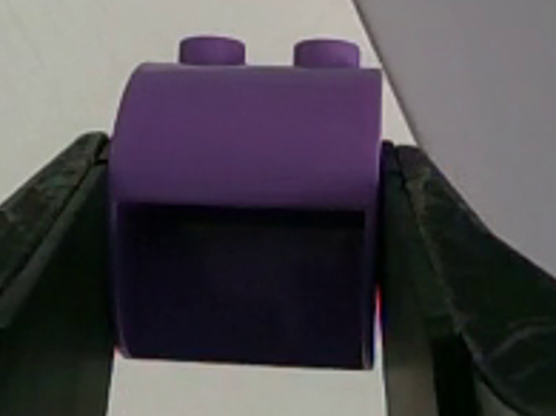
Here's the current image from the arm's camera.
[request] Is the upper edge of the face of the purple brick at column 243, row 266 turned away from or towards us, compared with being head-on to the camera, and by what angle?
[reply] 29 degrees towards us
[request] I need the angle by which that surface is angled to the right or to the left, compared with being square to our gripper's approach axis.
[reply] 3 degrees to the left
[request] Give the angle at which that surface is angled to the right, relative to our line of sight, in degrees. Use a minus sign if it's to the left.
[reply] -6
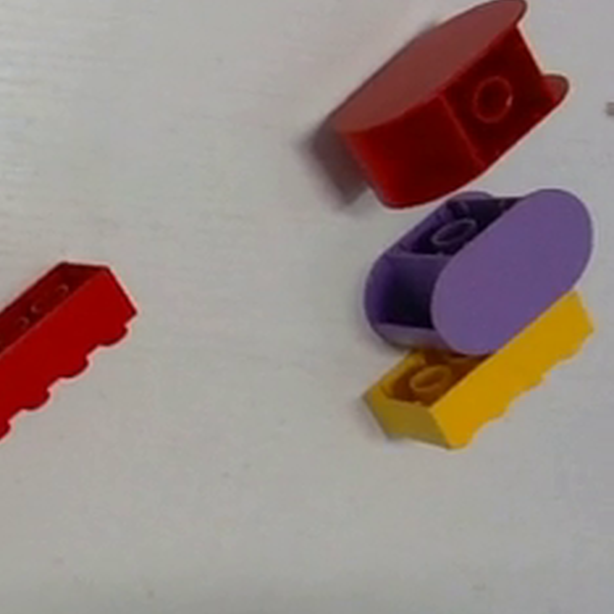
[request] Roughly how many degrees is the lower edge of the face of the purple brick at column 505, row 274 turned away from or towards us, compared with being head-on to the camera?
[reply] 8 degrees away from us
